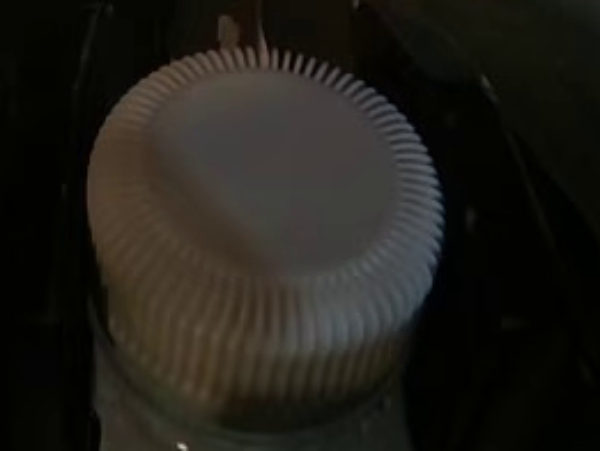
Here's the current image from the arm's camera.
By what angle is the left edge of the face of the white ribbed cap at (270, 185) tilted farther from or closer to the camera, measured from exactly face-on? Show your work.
Normal (right, down, forward): [0.15, -0.51, -0.85]
Result: 8 degrees closer
